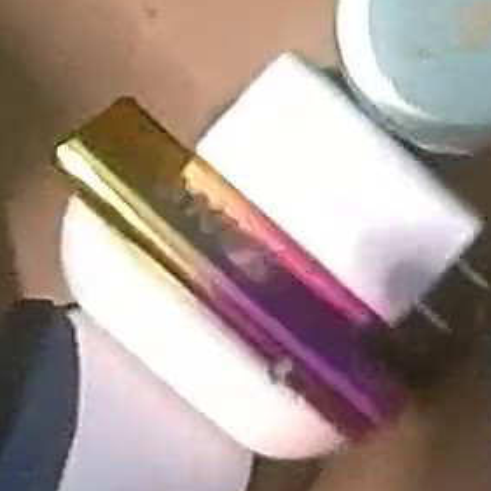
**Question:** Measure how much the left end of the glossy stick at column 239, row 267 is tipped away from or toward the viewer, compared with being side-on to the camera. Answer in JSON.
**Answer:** {"direction": "away", "degrees": 2}

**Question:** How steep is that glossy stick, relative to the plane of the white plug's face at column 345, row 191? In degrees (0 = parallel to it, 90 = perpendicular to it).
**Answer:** 2°.

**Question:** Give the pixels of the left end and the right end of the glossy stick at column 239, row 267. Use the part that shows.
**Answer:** column 80, row 122 and column 401, row 409

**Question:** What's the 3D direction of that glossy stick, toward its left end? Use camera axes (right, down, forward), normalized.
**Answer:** x=-0.74, y=-0.67, z=0.04

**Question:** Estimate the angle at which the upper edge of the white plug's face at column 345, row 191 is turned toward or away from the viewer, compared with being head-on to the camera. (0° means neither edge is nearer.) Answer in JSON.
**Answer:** {"direction": "toward", "degrees": 4}

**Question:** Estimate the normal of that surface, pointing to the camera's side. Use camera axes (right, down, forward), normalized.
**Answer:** x=-0.12, y=0.12, z=-0.99

